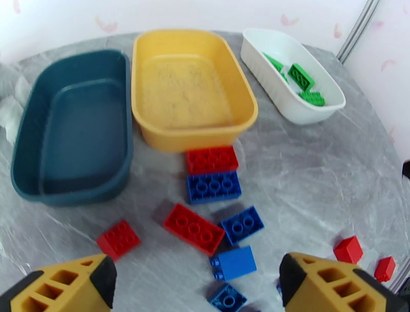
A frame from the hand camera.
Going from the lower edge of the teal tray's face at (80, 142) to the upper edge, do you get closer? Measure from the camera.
No.
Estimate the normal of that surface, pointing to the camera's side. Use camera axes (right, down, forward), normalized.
x=0.19, y=-0.47, z=-0.86
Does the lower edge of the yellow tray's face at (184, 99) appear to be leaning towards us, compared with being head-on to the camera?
Yes.
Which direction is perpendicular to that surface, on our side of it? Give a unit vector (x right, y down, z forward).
x=0.17, y=-0.47, z=-0.86
